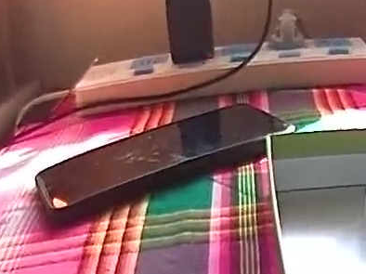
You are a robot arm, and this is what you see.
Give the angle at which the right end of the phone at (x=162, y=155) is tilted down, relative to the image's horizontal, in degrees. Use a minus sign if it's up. -18
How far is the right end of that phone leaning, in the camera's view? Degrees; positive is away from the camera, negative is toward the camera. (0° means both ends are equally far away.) 15
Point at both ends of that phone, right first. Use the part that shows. (x=287, y=119) and (x=40, y=200)
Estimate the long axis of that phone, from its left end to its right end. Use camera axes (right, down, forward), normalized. (0.92, -0.26, 0.29)
